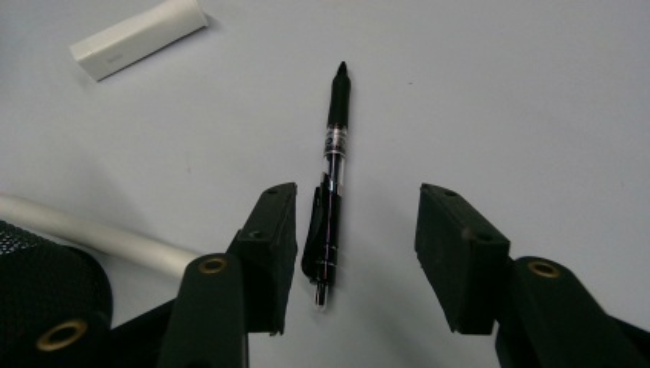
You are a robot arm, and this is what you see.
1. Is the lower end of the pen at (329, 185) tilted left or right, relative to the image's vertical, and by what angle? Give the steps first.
Ends: lower (314, 308); upper (345, 62)
Result: left by 7°
